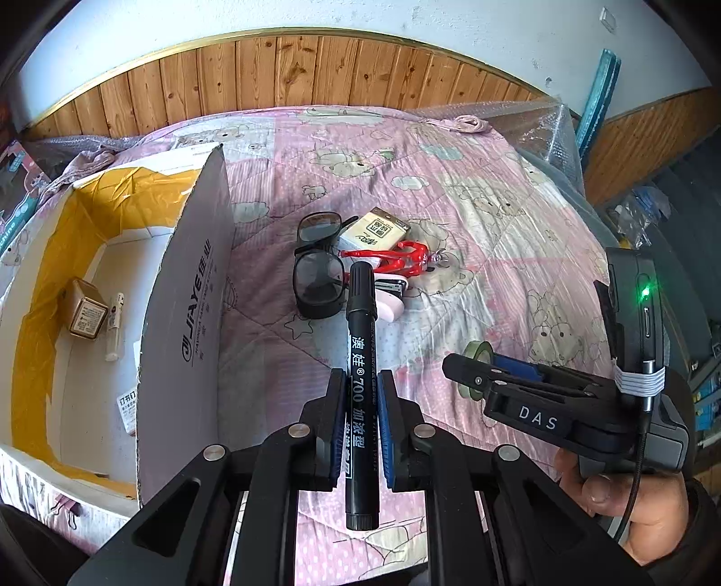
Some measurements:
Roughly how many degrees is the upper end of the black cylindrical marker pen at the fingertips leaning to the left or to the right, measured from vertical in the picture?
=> 0 deg
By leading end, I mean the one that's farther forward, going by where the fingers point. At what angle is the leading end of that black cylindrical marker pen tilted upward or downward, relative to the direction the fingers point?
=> 42 deg up
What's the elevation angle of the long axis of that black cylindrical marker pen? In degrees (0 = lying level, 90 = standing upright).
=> 0 deg
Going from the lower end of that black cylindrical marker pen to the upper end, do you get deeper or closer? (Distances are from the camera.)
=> Deeper
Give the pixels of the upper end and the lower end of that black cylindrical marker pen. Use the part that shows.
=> (361, 261) and (362, 530)
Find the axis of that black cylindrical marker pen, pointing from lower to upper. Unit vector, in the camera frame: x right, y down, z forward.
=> (0.00, -0.82, 0.57)
